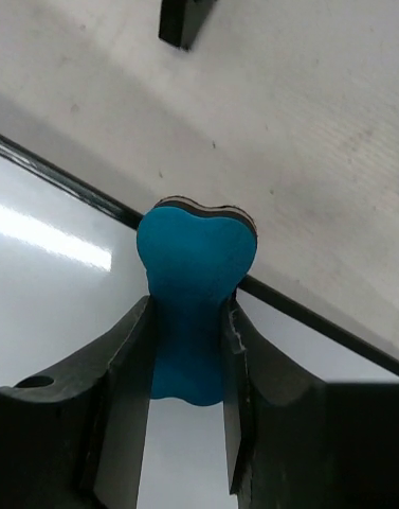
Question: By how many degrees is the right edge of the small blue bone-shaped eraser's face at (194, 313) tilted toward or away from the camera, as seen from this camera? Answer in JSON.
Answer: {"direction": "toward", "degrees": 10}

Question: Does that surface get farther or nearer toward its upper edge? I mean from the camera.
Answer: Nearer.

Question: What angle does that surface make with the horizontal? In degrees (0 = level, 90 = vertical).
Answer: 14°.

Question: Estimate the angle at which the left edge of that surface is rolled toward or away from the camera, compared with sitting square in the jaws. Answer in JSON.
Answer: {"direction": "away", "degrees": 7}

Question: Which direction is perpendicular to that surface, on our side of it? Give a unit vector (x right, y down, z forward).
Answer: x=-0.14, y=0.37, z=-0.92

